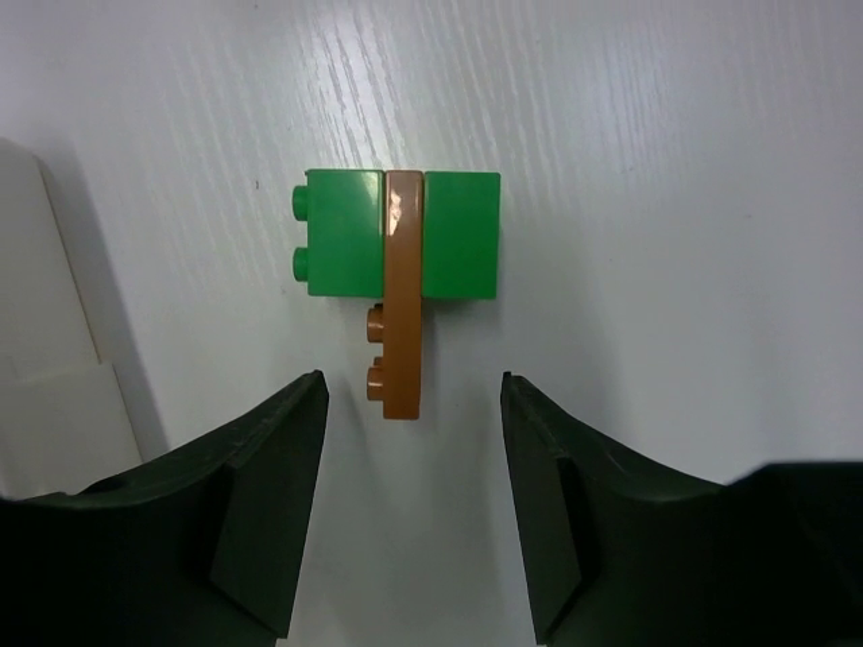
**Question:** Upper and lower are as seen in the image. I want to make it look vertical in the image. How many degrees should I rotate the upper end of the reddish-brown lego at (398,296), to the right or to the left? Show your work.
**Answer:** Ends: upper (405,171); lower (392,418)
Result: turn it 3° to the left

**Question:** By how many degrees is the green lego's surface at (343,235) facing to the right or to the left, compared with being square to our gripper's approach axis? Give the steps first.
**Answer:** Normal (right, down, forward): x=-0.03, y=0.12, z=-0.99
Fingers: x=0.00, y=-0.76, z=0.65
Result: 2° to the left

